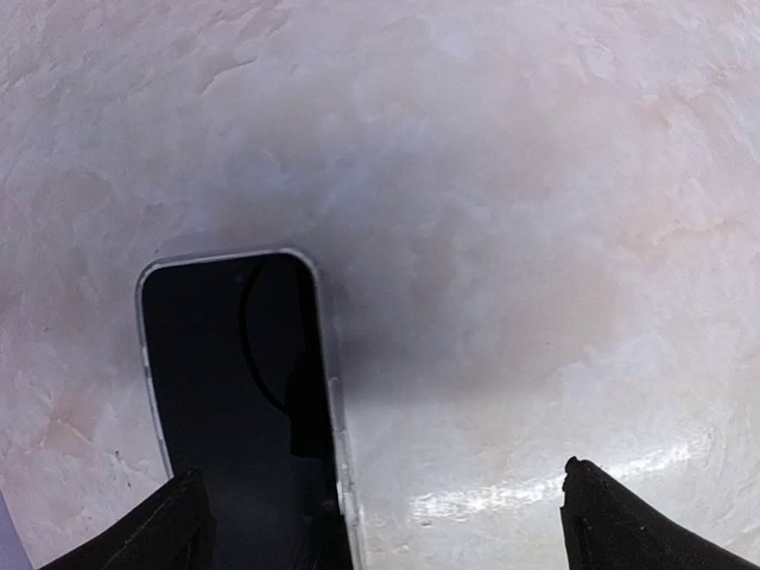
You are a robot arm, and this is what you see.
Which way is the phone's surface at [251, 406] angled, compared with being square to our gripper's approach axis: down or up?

up

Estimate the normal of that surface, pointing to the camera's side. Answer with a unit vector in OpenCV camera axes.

[-0.06, 0.03, -1.00]

